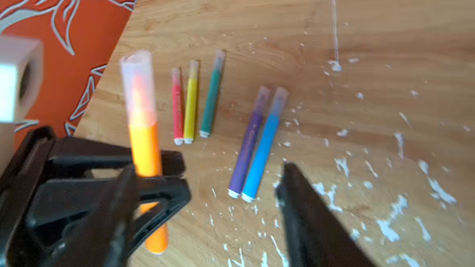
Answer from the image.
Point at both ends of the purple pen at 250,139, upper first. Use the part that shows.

265,87 and 232,197

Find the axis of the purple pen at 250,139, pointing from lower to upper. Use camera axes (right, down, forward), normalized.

[0.35, -0.93, 0.13]

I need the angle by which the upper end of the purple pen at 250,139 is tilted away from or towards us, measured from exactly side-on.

Away from us by 7 degrees.

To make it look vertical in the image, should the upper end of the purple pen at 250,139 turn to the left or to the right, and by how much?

Turn it to the left by 17 degrees.

